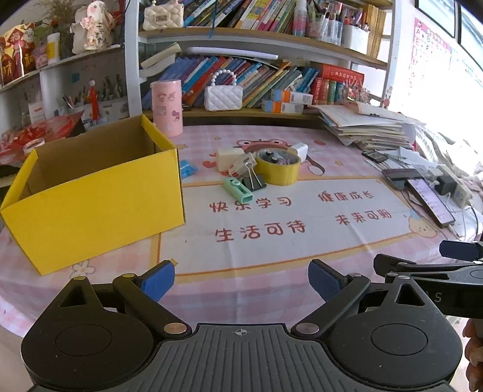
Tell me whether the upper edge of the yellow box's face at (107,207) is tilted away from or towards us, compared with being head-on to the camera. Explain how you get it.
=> Normal (right, down, forward): (0.56, 0.51, -0.65)
Result: towards
